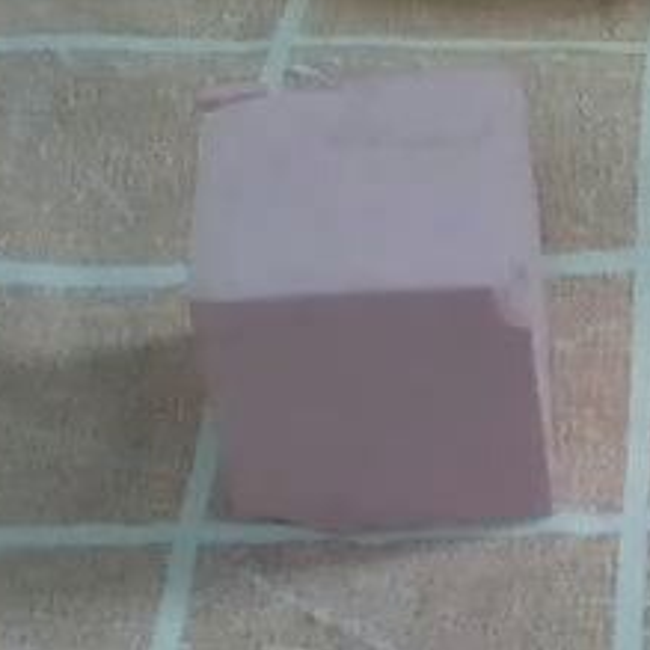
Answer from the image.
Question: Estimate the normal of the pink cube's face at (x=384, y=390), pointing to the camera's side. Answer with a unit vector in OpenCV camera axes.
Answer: (-0.07, 0.69, -0.72)

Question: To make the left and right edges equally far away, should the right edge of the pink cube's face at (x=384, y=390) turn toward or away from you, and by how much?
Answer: Turn it 4 degrees away from me

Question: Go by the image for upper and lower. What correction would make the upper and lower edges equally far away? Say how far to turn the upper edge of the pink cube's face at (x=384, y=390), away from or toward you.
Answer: Turn it 45 degrees away from me

